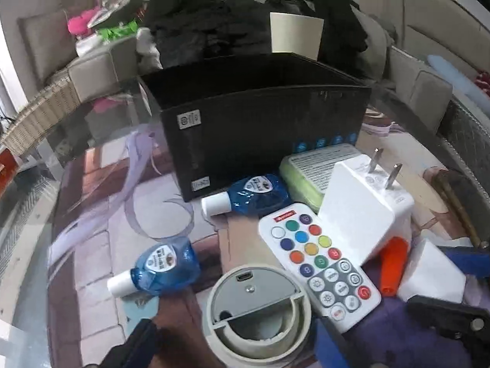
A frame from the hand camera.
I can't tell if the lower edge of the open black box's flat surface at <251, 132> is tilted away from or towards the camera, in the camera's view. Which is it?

Away.

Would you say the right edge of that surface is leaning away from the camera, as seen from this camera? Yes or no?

Yes.

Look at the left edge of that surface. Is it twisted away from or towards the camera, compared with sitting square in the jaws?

Towards.

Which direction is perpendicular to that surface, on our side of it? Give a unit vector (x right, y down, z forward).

[0.46, 0.59, -0.66]

